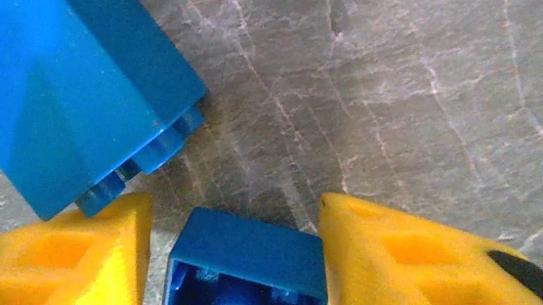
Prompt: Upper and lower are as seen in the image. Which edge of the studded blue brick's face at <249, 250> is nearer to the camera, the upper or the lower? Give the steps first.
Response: Normal (right, down, forward): (0.14, -0.86, -0.49)
Result: Lower.

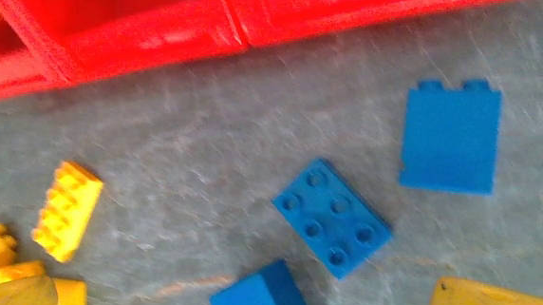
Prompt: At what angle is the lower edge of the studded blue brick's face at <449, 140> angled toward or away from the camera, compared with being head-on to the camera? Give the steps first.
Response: Normal (right, down, forward): (-0.36, -0.07, -0.93)
Result: 6 degrees toward.

